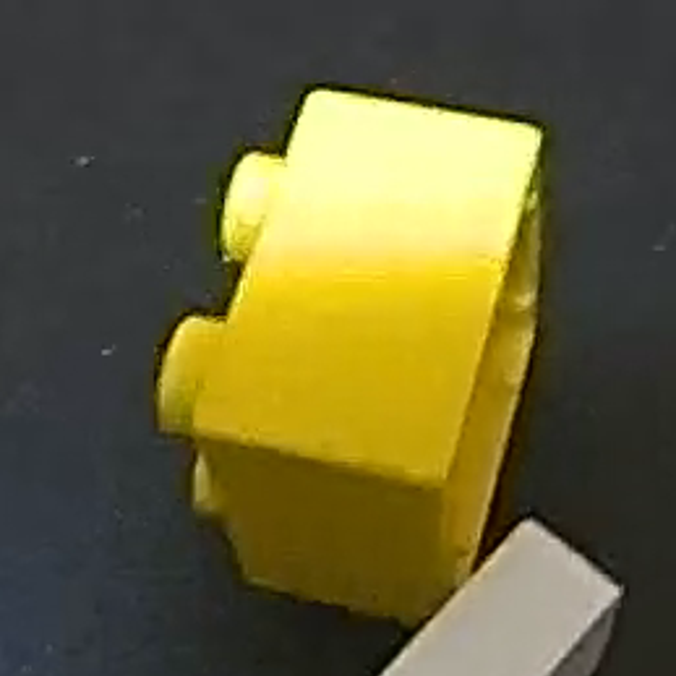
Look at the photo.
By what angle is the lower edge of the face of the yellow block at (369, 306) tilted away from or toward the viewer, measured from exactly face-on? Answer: 29° toward
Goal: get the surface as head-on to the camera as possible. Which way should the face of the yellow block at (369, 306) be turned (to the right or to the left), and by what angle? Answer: Turn it 5° right
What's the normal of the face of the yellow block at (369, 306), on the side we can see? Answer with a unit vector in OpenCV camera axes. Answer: (-0.09, -0.47, -0.88)
